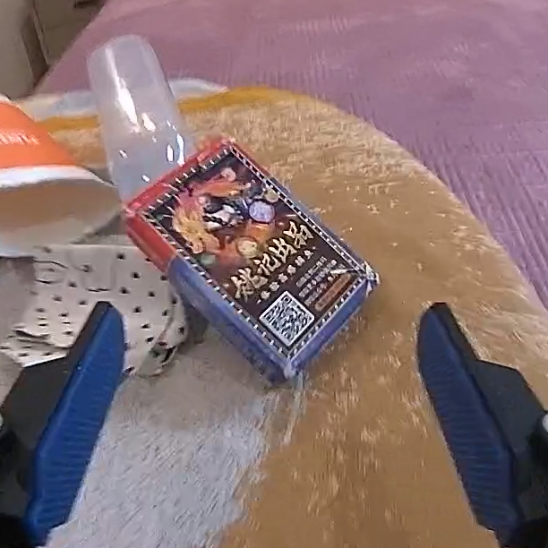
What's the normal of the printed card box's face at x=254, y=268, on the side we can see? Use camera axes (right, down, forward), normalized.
(0.22, -0.28, -0.93)
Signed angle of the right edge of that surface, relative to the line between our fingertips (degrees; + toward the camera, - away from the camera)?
-13
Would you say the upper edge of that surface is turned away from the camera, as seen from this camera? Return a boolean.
True
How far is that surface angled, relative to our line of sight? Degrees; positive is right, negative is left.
12
